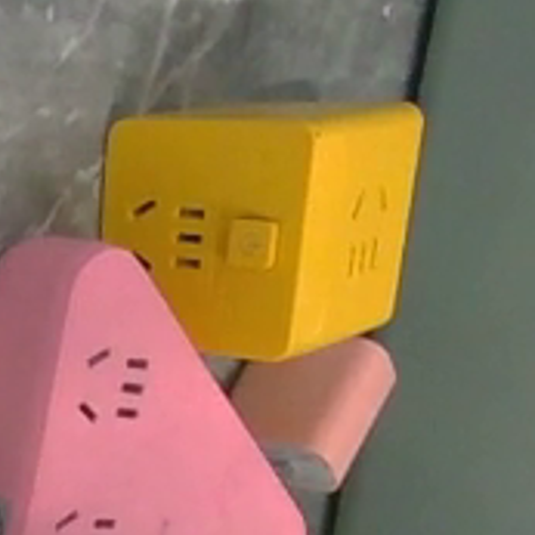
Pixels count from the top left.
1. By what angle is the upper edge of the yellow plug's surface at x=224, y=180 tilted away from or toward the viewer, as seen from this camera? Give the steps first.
Normal (right, down, forward): [-0.46, 0.10, -0.88]
Result: Toward by 4°
